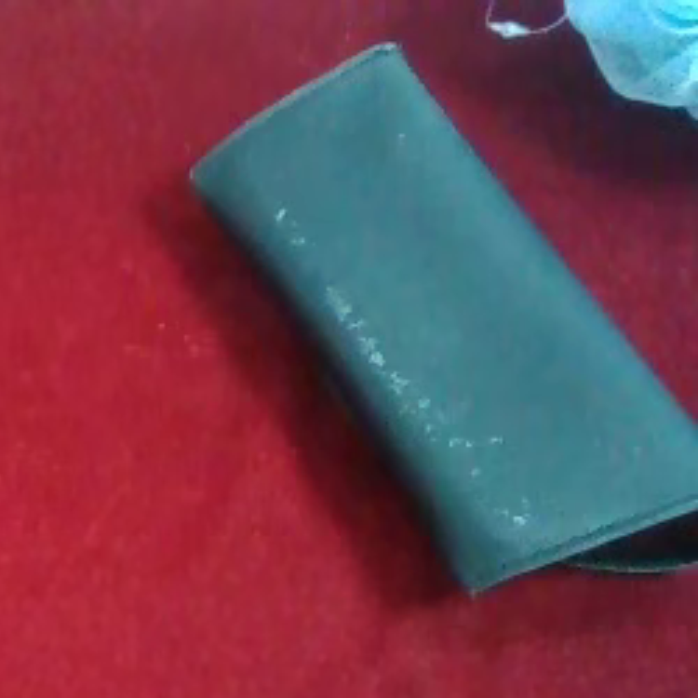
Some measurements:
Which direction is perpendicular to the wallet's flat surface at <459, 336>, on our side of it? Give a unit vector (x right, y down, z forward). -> [0.02, -0.62, -0.78]
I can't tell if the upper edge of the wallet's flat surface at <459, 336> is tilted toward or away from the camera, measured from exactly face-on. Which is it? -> away
